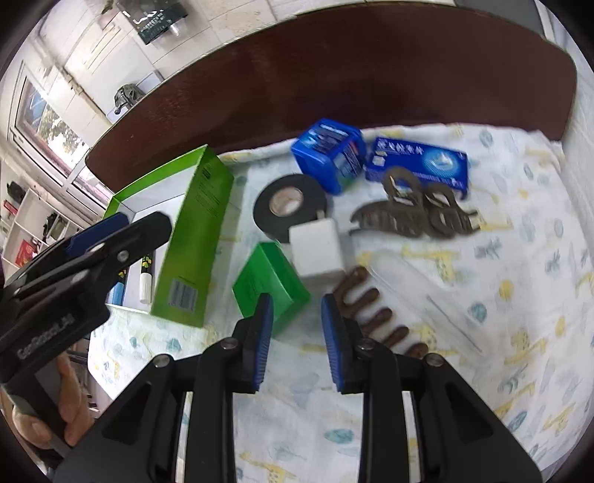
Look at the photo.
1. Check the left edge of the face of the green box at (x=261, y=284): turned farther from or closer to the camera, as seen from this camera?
farther
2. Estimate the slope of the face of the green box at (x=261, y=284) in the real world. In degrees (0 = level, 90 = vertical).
30 degrees
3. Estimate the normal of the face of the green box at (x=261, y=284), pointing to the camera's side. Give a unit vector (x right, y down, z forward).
x=-0.69, y=-0.10, z=-0.71
